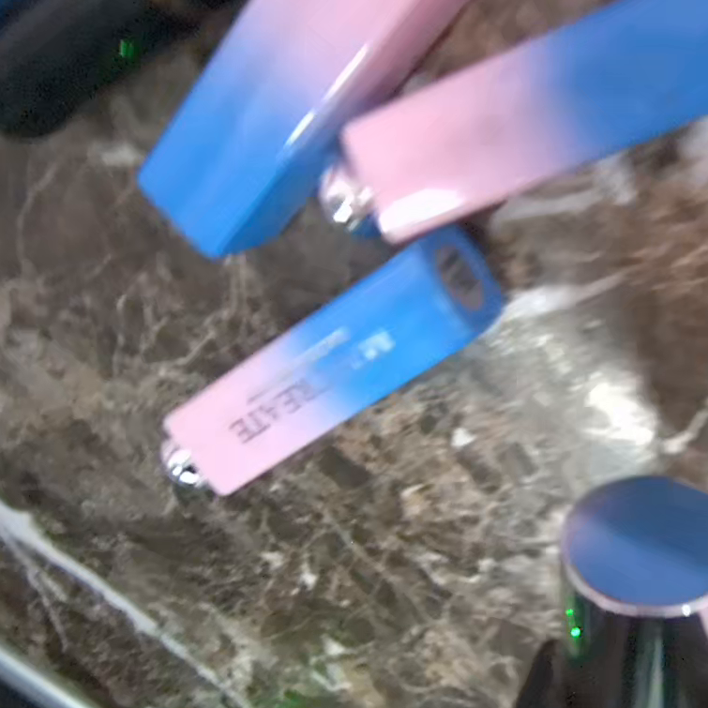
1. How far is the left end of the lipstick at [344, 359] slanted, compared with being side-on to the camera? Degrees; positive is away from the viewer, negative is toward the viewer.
42
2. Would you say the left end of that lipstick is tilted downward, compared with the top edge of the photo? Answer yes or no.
yes
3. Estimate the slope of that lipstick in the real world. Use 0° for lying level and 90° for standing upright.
1 degree
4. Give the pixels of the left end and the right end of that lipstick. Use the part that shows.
[174, 480] and [484, 260]
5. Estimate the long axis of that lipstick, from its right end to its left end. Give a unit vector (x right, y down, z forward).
x=-0.64, y=0.46, z=0.62
